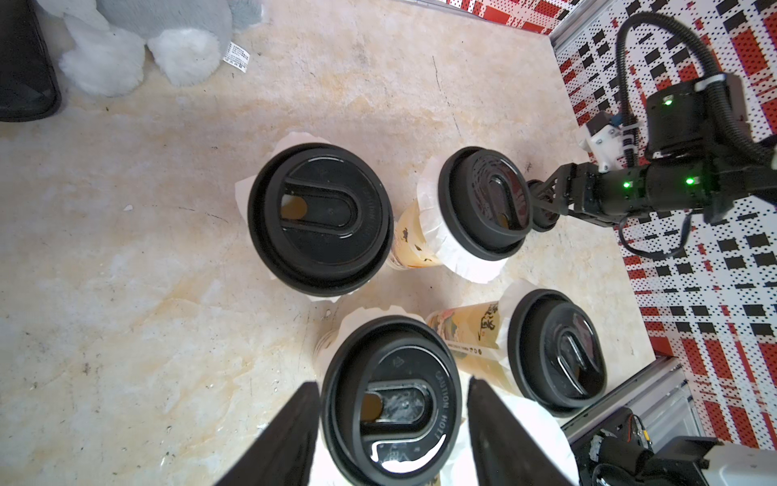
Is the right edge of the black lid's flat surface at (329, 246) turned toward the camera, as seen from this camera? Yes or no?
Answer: No.
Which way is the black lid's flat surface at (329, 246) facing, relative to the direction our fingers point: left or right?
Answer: Right.
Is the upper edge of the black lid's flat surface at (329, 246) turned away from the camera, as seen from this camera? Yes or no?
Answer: Yes.
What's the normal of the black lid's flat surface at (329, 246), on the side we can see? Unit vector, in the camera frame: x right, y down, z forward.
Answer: (0.40, -0.19, -0.89)
